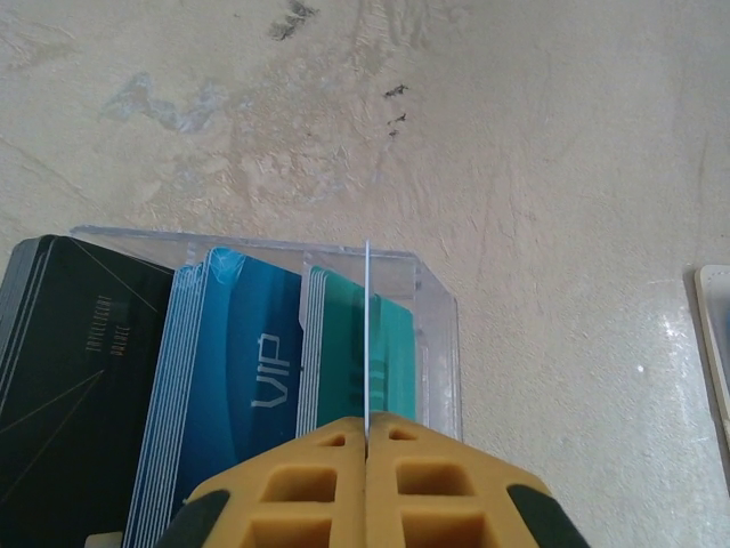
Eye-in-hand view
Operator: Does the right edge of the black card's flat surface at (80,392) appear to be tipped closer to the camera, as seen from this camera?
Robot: no
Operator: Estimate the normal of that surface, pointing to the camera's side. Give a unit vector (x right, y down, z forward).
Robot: [0.75, -0.20, -0.63]
